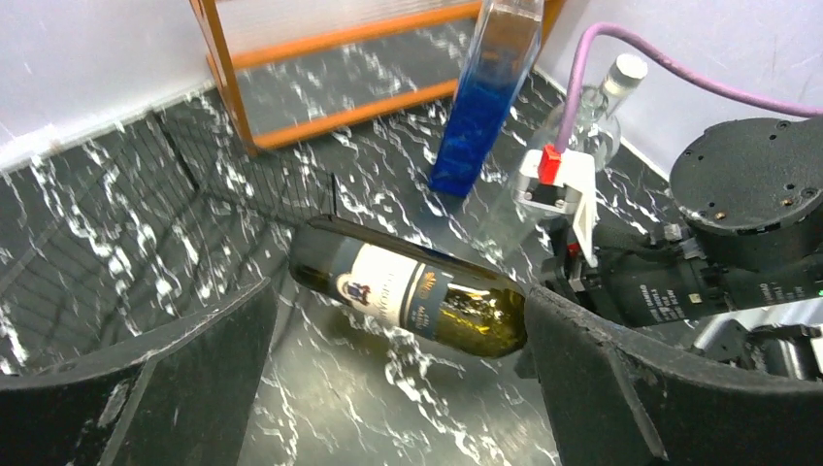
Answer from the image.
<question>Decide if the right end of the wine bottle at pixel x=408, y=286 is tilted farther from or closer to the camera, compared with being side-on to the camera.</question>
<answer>closer</answer>
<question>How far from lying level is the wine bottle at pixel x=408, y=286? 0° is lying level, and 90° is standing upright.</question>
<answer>11°</answer>
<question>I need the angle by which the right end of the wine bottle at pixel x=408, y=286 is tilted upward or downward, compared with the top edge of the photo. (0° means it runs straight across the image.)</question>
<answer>down by 20°</answer>
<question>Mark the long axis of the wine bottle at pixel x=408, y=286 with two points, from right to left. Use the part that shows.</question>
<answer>x=528, y=331 and x=290, y=243</answer>
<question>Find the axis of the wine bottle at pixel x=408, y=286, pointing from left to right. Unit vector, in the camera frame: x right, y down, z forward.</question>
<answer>(0.92, 0.31, -0.23)</answer>
